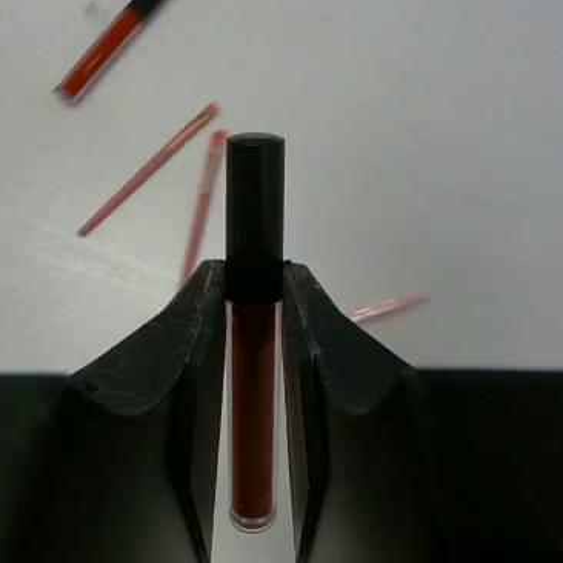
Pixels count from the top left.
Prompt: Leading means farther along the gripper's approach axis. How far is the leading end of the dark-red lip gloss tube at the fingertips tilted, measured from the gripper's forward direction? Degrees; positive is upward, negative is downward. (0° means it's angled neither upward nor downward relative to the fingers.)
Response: 47

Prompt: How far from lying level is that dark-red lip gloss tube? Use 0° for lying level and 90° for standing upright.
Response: 23°

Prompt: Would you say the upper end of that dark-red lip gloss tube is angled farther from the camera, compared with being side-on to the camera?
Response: No

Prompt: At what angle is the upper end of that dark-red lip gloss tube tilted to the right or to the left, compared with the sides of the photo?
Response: 0°

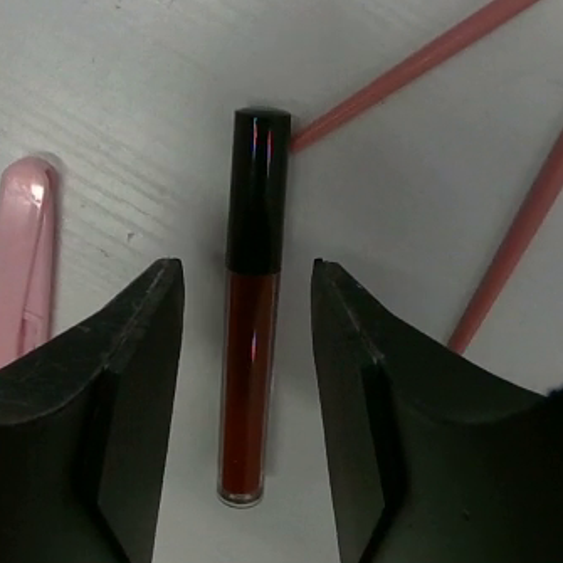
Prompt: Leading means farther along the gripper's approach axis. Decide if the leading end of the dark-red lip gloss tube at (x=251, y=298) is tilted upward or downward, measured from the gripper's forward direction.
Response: Up

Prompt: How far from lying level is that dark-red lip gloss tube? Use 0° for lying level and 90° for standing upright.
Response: 2°

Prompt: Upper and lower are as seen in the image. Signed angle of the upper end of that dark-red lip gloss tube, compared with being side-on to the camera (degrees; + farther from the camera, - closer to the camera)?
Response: -28

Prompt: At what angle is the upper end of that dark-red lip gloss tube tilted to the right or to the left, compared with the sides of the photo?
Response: Right by 4°

